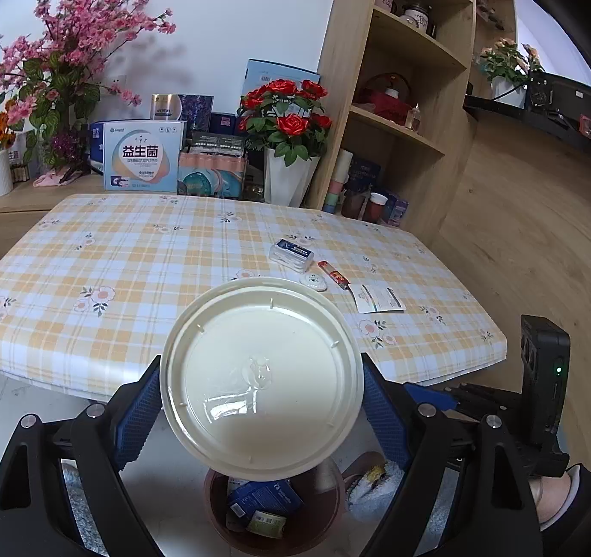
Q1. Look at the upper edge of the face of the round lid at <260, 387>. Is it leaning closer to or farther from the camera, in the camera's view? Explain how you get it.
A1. Normal (right, down, forward): [0.10, -0.54, -0.83]
Result: farther

